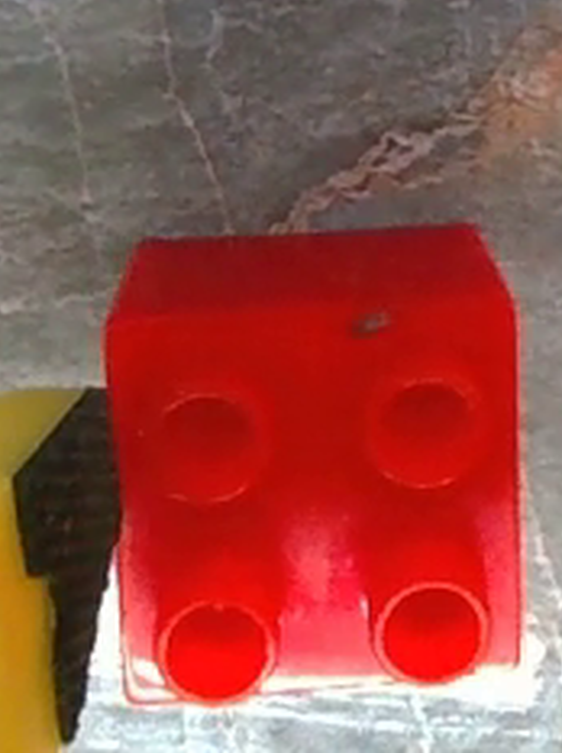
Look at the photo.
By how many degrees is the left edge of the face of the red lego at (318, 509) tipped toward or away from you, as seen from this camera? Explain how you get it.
Normal (right, down, forward): (-0.04, 0.41, -0.91)
Result: 0 deg.
